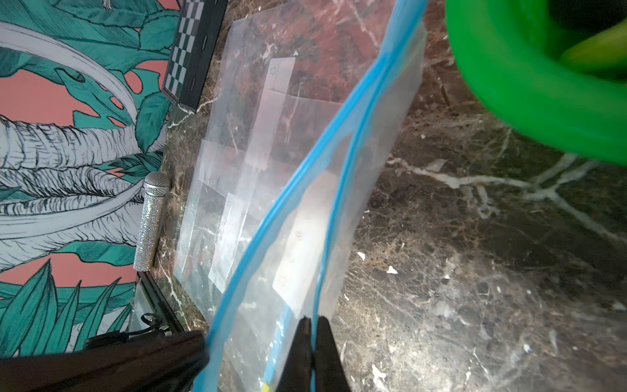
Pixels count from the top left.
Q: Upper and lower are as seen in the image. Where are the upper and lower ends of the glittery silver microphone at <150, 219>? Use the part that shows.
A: <158, 171> and <142, 271>
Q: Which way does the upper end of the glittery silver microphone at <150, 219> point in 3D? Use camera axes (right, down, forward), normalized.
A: x=0.33, y=-0.92, z=-0.20
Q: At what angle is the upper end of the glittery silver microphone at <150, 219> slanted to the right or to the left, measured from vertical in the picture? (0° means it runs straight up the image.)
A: right by 9°
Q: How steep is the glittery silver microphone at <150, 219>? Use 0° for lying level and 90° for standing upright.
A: 3°
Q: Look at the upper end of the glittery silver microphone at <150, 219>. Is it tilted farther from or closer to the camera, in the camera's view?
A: closer
